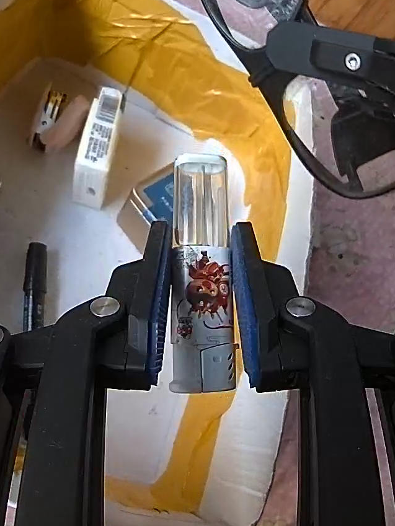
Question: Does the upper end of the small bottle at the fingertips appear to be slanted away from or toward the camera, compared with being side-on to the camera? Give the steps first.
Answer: Ends: upper (199, 153); lower (202, 392)
Axis, lower to upper (right, down, forward): (-0.01, -0.98, 0.19)
Result: Away.

